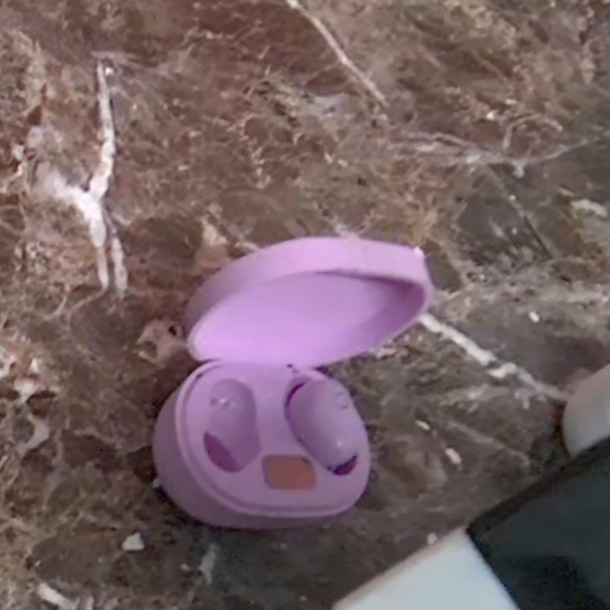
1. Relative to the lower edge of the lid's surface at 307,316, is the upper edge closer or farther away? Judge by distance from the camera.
Closer.
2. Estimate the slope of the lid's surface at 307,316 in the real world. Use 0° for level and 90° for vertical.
86 deg.
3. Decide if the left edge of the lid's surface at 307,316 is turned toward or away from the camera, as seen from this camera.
Toward the camera.
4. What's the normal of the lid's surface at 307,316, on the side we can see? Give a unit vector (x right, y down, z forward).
[0.28, 0.83, -0.48]
